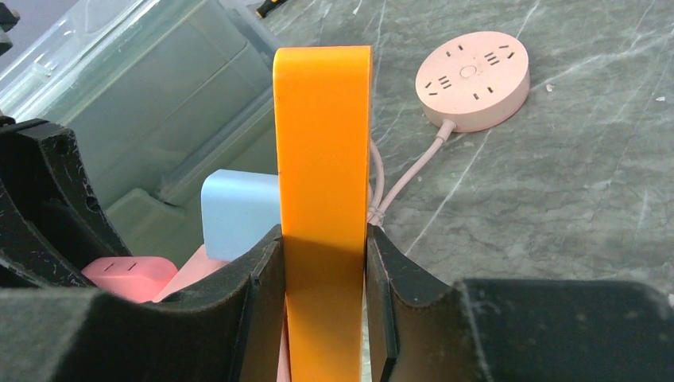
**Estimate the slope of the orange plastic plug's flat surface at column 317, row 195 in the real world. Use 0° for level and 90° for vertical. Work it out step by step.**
Normal (right, down, forward): (-0.08, 0.43, -0.90)
Up: (-0.45, -0.46, -0.77)
Result: 58°

